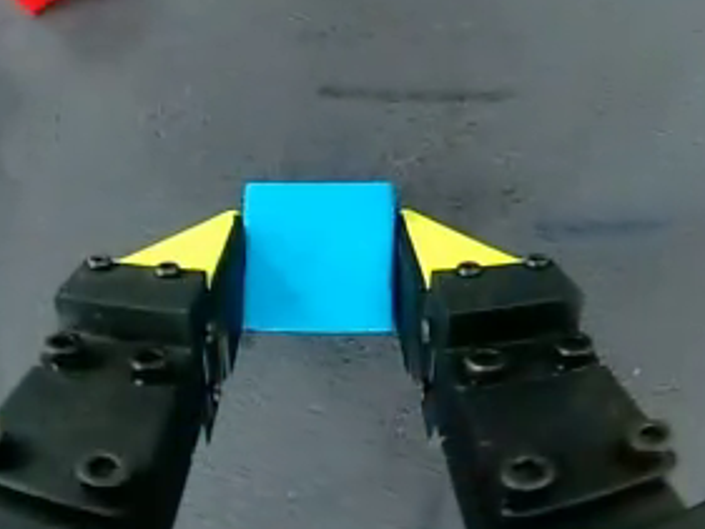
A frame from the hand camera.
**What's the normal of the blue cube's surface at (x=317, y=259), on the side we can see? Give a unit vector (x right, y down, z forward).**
[0.01, -0.01, -1.00]

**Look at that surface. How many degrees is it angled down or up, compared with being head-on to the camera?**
up by 1 degree

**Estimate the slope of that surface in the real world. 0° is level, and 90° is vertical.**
3 degrees

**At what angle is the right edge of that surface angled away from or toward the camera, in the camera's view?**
toward by 3 degrees

